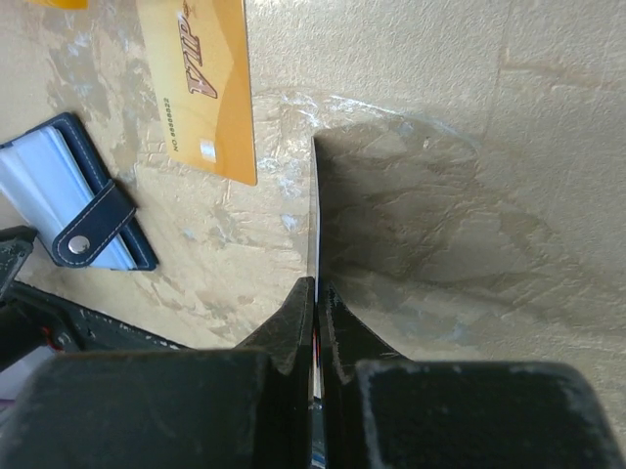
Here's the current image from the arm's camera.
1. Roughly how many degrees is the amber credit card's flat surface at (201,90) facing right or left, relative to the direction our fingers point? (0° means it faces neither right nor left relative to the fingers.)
31° left
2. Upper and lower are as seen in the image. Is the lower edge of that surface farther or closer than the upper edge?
farther
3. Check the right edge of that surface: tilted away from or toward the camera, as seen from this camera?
toward the camera
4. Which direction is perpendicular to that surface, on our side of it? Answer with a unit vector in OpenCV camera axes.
[-0.52, 0.49, -0.70]
